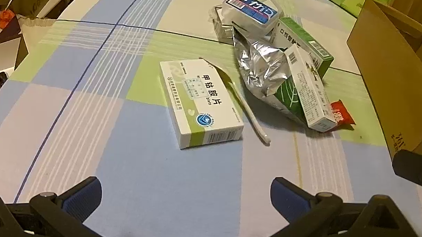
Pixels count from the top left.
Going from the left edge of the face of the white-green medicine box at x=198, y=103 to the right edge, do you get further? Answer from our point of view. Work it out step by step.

Normal (right, down, forward): x=0.18, y=-0.64, z=-0.75
Result: yes

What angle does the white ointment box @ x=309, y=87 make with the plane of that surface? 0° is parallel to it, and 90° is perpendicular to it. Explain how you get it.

Ends: upper x=294, y=43; lower x=322, y=132
Axis, lower to upper (right, down, forward): x=-0.06, y=-0.88, z=0.48
Other normal: x=0.18, y=-0.64, z=-0.75
Result: 11 degrees

